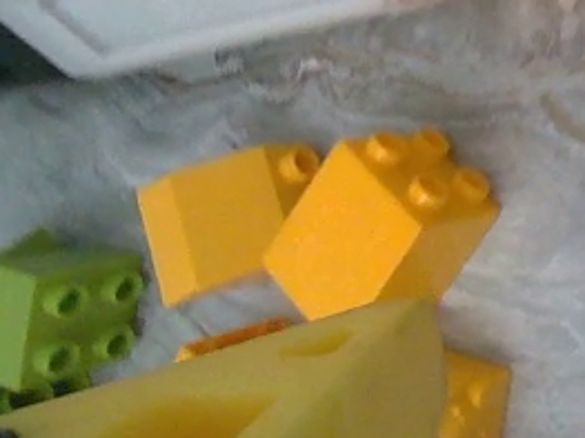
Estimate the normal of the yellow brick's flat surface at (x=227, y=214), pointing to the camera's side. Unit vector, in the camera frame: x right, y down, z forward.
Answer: x=-0.05, y=-0.14, z=-0.99
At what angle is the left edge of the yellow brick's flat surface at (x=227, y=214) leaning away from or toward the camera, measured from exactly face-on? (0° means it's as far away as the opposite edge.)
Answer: Away from the camera by 6 degrees.
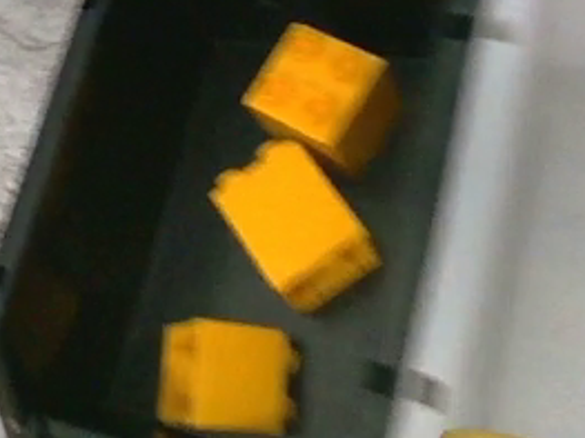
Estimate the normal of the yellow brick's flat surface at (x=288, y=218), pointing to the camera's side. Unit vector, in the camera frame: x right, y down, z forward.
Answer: x=-0.26, y=-0.26, z=-0.93
